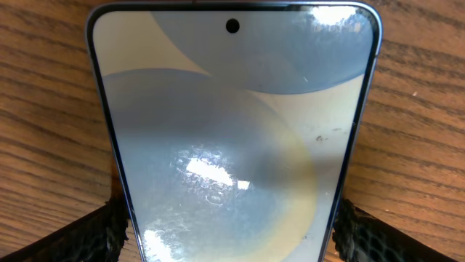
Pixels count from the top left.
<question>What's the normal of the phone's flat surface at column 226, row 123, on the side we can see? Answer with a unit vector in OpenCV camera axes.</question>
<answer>(0.00, 0.41, -0.91)</answer>
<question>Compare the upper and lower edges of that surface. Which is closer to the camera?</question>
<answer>The upper edge</answer>
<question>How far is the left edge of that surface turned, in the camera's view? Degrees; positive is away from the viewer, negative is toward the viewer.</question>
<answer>2</answer>
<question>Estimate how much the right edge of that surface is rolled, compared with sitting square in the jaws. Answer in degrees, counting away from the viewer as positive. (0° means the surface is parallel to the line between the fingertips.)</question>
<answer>0</answer>
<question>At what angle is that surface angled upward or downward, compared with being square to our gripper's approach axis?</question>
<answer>2 degrees upward</answer>
